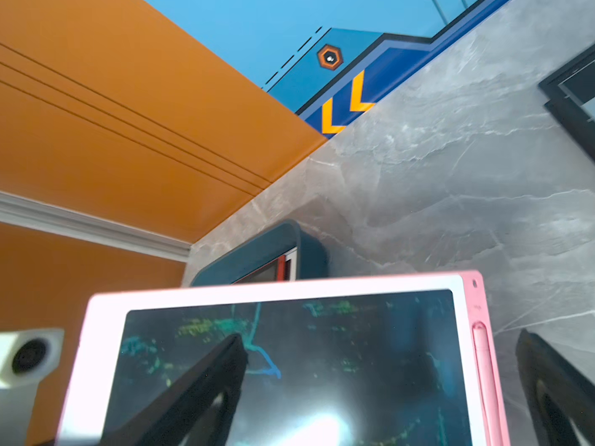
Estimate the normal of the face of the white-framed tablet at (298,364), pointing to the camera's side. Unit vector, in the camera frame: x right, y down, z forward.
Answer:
x=-0.28, y=-0.22, z=-0.93
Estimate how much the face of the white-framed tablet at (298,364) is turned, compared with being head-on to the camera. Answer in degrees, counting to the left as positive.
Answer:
16
